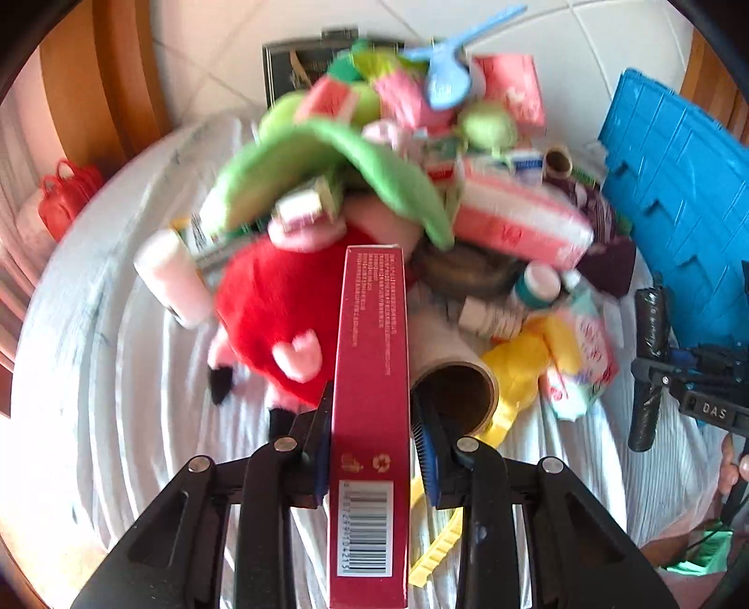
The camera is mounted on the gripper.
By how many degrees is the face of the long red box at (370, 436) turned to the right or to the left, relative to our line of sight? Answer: to the left by 3 deg
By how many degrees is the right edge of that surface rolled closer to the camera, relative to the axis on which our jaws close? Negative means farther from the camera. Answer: 4
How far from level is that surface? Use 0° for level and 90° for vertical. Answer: 6 deg
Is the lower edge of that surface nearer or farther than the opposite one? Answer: nearer
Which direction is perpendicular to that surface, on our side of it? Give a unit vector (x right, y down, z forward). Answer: [-0.05, -0.56, -0.82]
